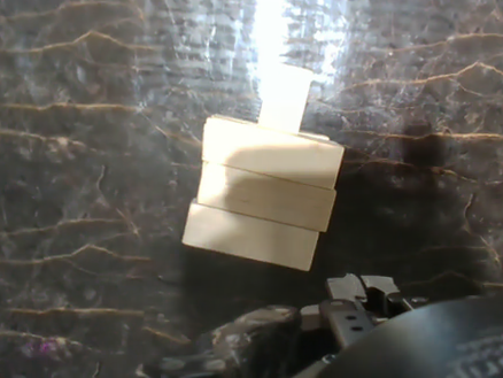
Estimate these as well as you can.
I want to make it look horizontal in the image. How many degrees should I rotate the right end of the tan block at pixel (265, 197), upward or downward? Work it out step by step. Ends: right (331, 212); left (199, 183)
Result: turn it upward by 12°
